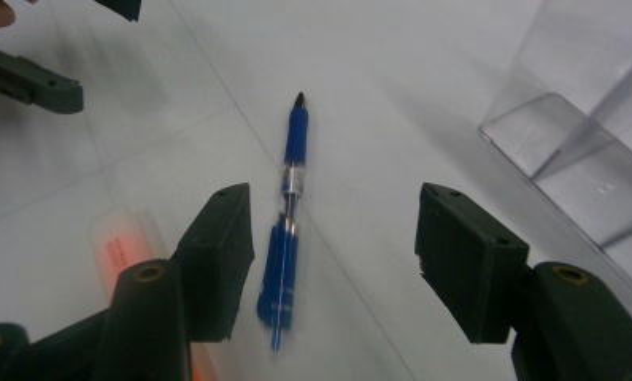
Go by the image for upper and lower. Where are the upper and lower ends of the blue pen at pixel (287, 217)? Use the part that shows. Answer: (303, 93) and (270, 349)
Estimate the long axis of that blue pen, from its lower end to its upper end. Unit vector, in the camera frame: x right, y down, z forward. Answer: (0.08, -0.87, 0.48)
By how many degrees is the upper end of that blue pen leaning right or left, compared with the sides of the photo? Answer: 7° right
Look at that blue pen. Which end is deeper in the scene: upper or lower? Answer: upper
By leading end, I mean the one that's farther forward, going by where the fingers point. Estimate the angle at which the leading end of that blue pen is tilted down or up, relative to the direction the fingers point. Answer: 44° up
